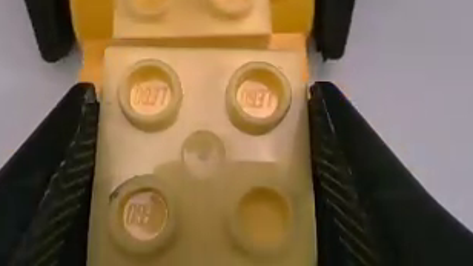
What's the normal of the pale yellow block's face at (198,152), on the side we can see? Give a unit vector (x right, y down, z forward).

[0.05, -0.19, -0.98]

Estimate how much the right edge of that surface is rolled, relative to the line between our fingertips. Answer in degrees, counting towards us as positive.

0

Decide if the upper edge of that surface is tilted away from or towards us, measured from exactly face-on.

away from us

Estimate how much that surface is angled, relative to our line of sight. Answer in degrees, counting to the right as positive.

0

